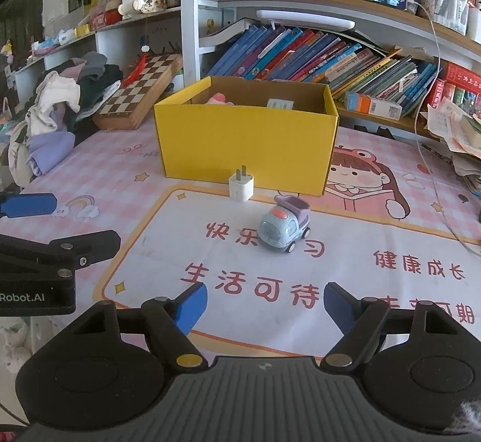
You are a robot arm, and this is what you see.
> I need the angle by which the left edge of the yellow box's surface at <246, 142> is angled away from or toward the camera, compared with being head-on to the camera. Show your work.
Normal (right, down, forward): [-0.23, 0.67, -0.70]
Result: away by 14°
